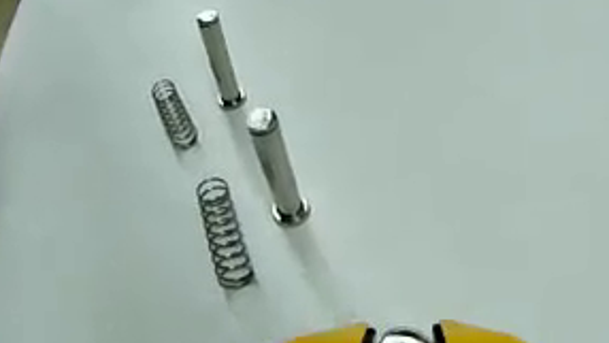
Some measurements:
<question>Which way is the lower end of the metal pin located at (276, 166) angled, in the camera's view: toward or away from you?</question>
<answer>Away from me</answer>
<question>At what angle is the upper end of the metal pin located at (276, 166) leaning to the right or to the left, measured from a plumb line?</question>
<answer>0°</answer>
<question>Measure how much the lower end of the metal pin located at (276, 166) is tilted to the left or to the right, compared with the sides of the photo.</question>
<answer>To the right by 18°</answer>
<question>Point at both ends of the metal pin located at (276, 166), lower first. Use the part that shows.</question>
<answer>(295, 224) and (258, 108)</answer>
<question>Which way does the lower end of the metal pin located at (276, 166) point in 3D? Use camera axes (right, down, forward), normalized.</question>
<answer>[0.16, 0.63, 0.76]</answer>
